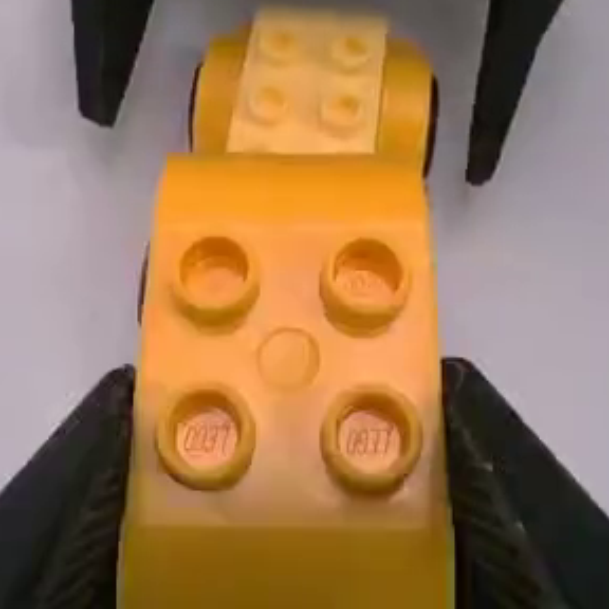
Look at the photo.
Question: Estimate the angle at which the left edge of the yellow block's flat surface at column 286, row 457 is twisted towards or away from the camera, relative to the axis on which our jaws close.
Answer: 1° away.

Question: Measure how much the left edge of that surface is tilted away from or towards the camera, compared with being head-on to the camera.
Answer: 1° away.

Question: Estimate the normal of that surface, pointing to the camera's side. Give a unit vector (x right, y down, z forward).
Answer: x=-0.01, y=-0.26, z=-0.96

